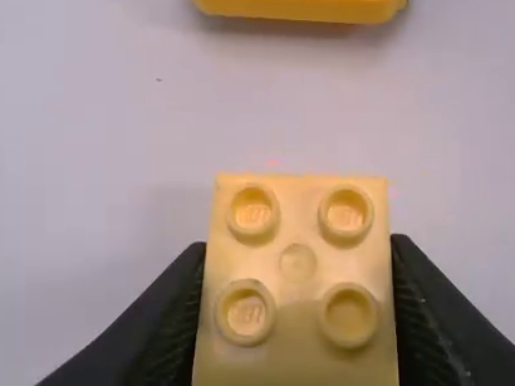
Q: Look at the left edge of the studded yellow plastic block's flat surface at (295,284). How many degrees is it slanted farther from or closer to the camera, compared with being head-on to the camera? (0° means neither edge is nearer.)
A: 2° farther from the camera
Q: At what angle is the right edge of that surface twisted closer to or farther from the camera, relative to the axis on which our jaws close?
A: 2° closer to the camera
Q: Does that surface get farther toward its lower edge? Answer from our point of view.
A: No
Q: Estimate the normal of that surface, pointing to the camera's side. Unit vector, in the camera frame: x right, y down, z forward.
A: x=-0.11, y=-0.33, z=-0.94
